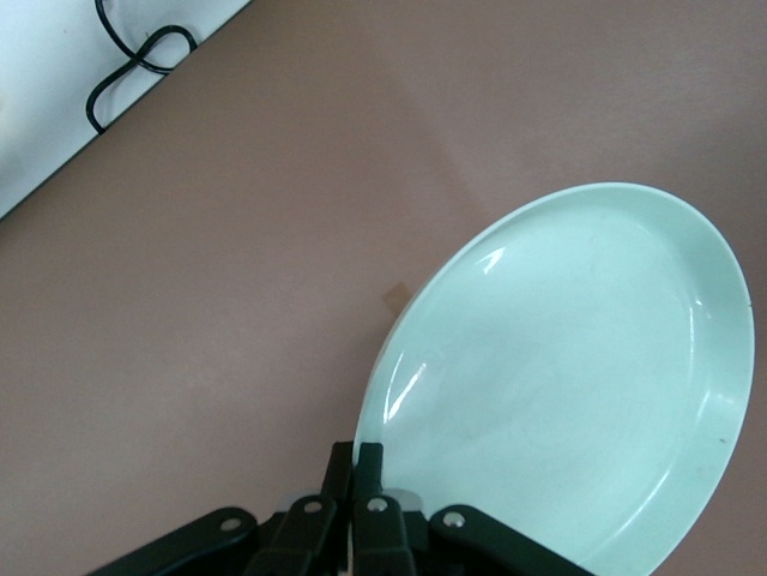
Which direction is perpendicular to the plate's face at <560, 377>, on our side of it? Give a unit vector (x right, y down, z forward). (0.29, 0.23, -0.93)
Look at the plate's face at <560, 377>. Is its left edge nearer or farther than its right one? nearer
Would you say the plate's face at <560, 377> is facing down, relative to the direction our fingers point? yes
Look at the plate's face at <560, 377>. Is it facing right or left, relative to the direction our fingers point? right
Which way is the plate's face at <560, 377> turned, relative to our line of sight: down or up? down
